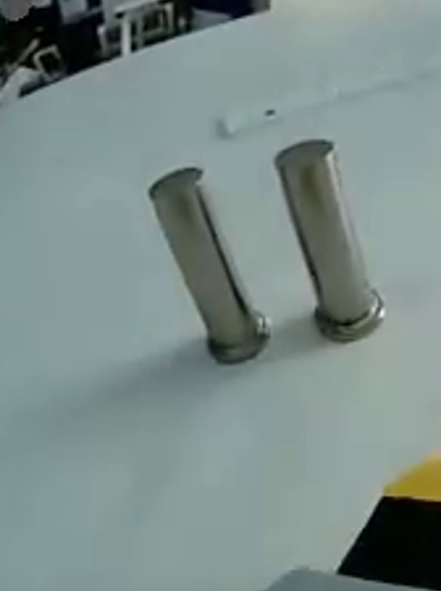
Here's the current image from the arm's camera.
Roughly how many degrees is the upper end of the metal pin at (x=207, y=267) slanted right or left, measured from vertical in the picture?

23° left

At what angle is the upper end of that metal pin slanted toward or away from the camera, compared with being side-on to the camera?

30° toward

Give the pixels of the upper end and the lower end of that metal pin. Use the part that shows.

(x=170, y=172) and (x=250, y=358)

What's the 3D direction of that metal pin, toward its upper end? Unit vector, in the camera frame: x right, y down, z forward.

[-0.36, -0.77, -0.53]

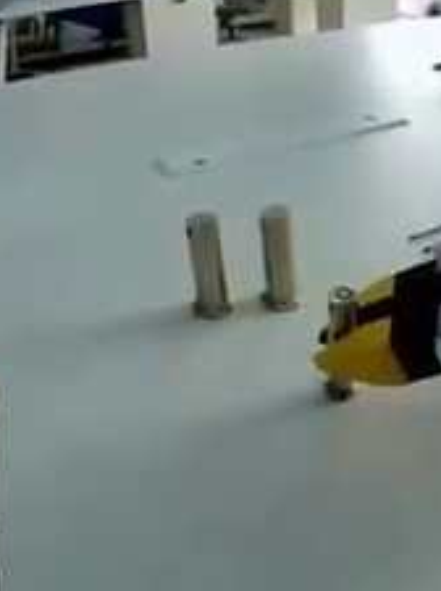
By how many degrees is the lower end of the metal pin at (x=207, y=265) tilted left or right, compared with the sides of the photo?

7° right

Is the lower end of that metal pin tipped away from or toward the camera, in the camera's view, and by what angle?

31° away

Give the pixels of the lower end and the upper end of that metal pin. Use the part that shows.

(x=214, y=317) and (x=201, y=213)

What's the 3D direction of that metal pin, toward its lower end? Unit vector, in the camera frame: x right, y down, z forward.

[0.10, 0.83, 0.56]

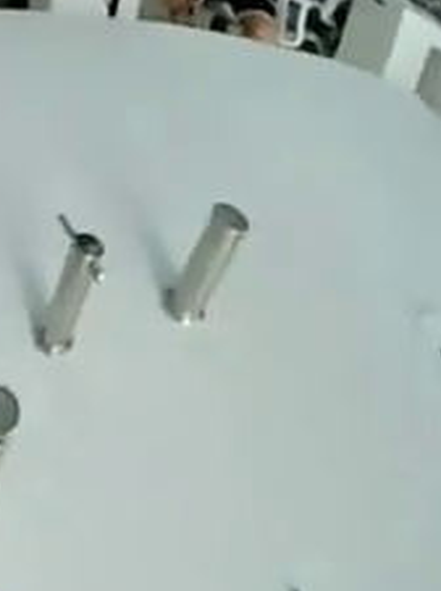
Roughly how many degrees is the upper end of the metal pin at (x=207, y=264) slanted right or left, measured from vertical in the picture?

27° right

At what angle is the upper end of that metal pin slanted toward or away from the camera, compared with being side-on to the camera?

35° toward

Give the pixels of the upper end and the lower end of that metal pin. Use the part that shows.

(x=234, y=207) and (x=177, y=319)

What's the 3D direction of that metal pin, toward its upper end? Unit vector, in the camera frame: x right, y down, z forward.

[0.43, -0.67, -0.60]

